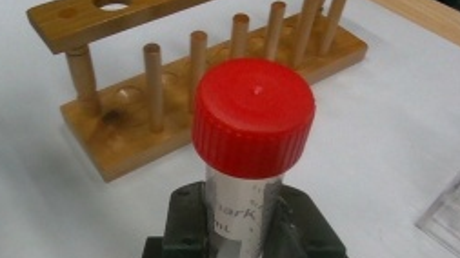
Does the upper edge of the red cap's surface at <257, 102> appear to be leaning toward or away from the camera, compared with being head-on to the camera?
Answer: Away from the camera
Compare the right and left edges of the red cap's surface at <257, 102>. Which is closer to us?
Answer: The left edge
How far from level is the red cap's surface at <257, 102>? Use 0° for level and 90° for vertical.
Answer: 4°
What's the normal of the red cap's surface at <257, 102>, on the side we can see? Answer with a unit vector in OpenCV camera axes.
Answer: (0.09, -0.68, -0.73)
